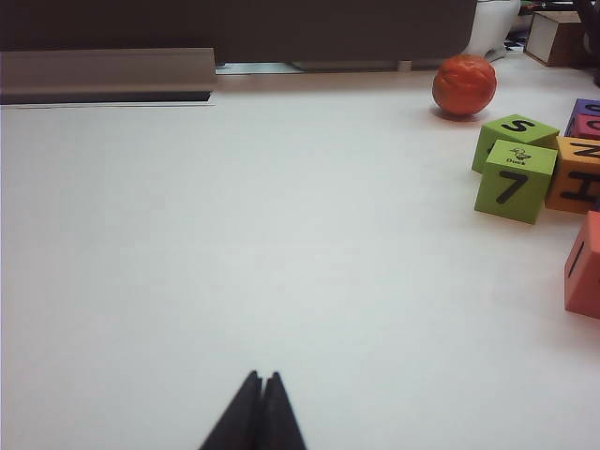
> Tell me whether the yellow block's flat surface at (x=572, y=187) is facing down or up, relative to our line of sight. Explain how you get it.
Normal (right, down, forward): [-0.38, 0.56, -0.73]
Result: Down
